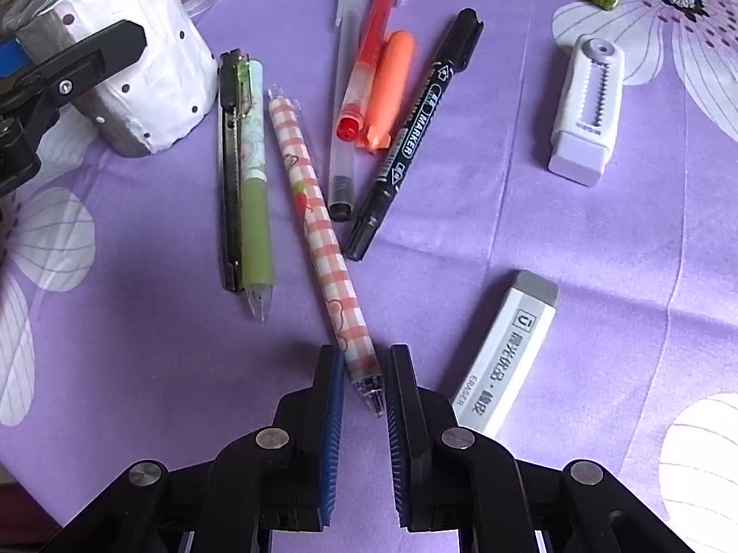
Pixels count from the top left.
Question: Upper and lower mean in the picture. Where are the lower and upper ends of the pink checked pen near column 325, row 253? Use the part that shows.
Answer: column 380, row 416 and column 275, row 89

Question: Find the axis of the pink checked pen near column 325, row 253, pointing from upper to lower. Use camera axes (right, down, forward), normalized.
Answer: [0.32, 0.88, -0.34]

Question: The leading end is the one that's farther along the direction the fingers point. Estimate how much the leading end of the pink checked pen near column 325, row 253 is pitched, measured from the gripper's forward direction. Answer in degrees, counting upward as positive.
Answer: 50

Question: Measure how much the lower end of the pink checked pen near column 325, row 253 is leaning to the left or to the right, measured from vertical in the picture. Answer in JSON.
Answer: {"direction": "right", "degrees": 18}

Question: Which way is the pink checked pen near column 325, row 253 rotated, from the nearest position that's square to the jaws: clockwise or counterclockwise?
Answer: CCW.

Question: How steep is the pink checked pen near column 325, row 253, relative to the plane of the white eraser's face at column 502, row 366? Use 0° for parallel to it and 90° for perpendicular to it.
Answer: 1 degree.

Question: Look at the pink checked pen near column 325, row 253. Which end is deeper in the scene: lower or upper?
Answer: Upper.

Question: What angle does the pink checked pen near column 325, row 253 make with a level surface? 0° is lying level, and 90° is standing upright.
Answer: 1 degree.

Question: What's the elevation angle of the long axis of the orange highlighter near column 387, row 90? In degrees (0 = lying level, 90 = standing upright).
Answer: 3 degrees.

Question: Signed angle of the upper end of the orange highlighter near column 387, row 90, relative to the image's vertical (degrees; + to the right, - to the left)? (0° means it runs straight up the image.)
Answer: 14

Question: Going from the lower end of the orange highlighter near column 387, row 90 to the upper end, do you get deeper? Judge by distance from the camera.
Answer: Yes.

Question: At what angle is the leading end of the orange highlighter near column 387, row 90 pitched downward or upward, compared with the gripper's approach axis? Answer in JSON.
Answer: {"direction": "up", "degrees": 58}

